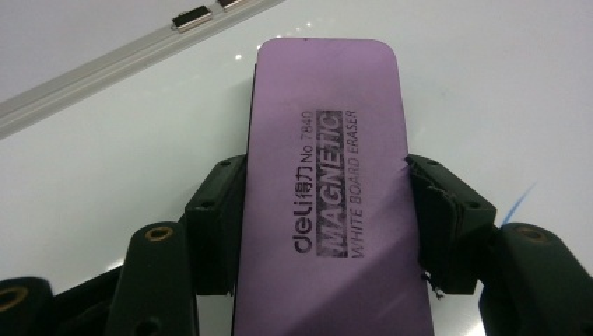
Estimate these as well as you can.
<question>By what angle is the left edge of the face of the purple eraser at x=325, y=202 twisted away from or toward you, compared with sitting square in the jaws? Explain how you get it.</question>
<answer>Normal (right, down, forward): (0.03, -0.37, -0.93)
Line between the fingertips: (1.00, 0.00, 0.00)
Result: 1 degree toward me</answer>
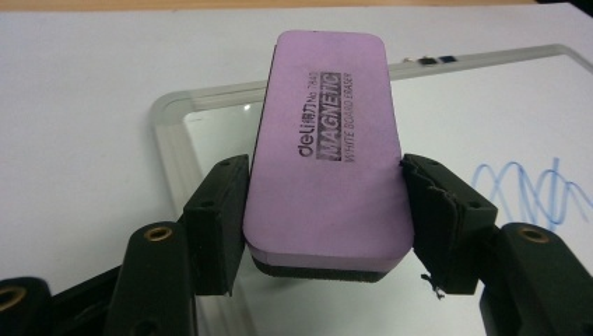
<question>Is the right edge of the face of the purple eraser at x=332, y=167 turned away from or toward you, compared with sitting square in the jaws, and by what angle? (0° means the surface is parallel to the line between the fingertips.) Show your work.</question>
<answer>Normal (right, down, forward): (0.03, -0.48, -0.88)
Line between the fingertips: (1.00, 0.00, 0.00)
Result: 2 degrees away from me</answer>
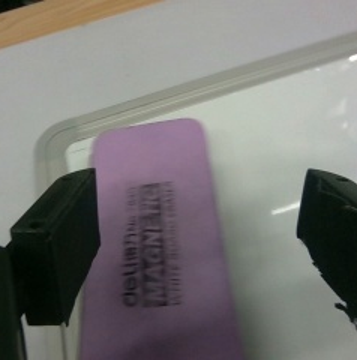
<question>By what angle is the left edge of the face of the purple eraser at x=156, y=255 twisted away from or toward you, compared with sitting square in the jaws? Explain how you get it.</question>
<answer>Normal (right, down, forward): (-0.11, -0.49, -0.86)
Line between the fingertips: (1.00, 0.00, 0.03)
Result: 7 degrees away from me</answer>
